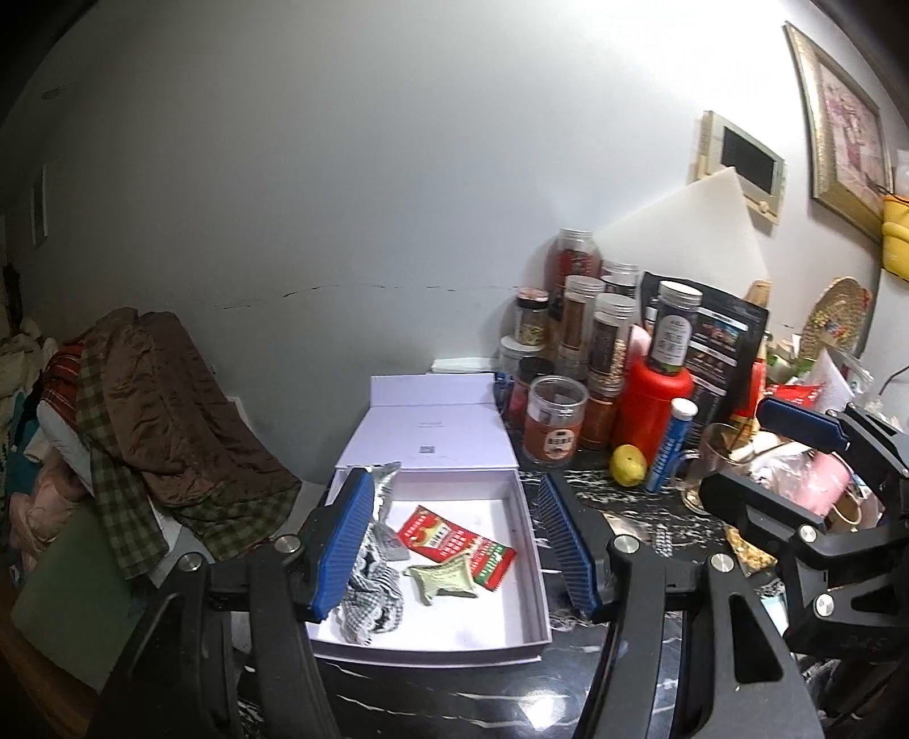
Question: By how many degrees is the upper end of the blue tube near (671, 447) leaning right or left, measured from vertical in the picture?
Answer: 21 degrees right.

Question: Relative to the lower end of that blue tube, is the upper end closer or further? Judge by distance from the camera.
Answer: Closer.

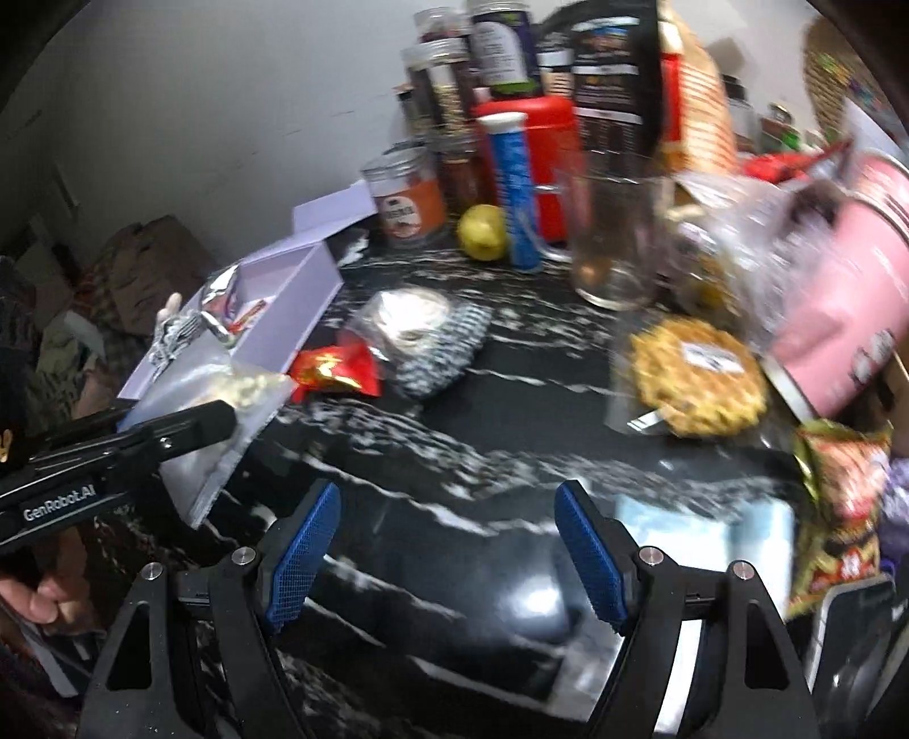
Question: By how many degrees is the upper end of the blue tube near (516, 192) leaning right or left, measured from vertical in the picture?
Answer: 9 degrees left.

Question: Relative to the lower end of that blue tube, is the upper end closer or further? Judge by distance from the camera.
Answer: Closer.

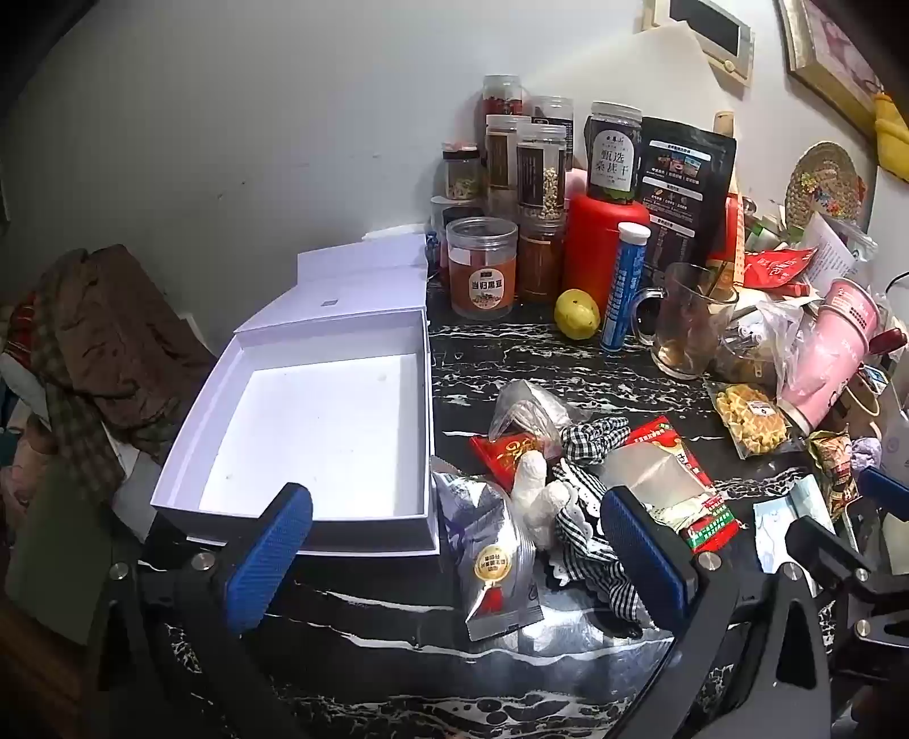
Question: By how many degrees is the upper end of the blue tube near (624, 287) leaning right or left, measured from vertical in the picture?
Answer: 12 degrees right.

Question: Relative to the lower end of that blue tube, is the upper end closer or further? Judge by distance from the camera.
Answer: Closer.

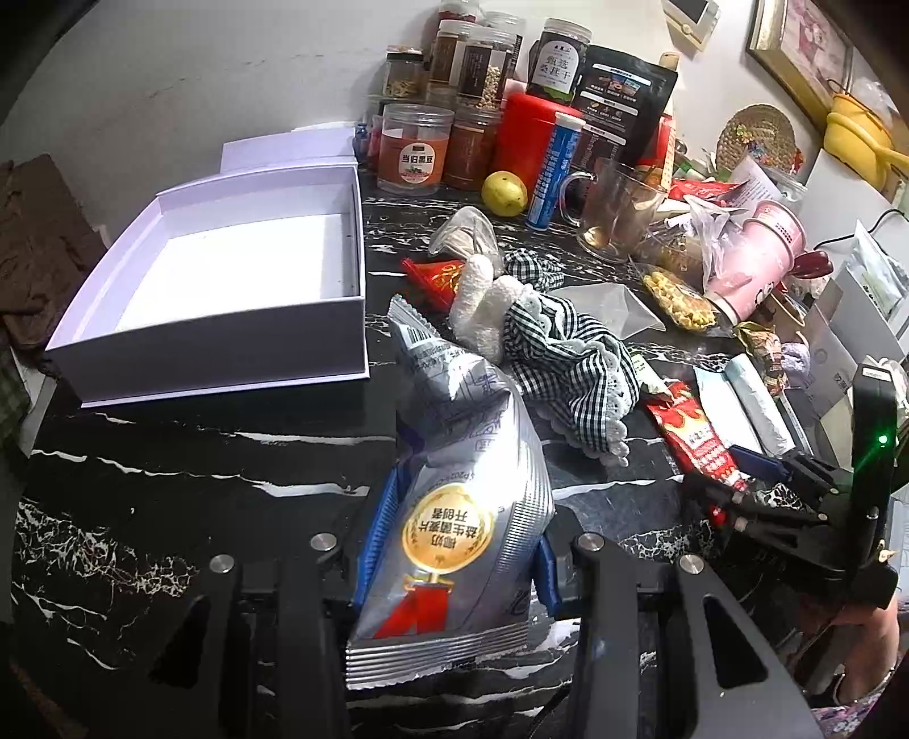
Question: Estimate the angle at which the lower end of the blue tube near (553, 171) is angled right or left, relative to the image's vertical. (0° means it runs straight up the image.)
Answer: 20 degrees left.

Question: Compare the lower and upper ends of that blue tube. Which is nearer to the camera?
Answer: Upper.

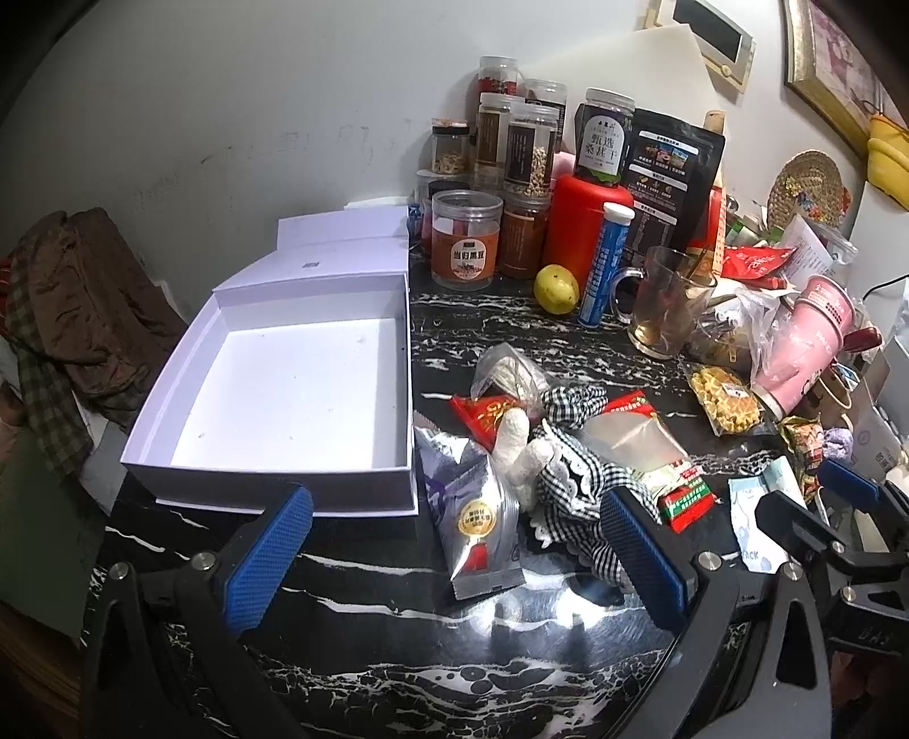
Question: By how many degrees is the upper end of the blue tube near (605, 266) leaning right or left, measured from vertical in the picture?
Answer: 16 degrees right.

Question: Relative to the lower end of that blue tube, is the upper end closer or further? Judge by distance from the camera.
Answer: Closer.

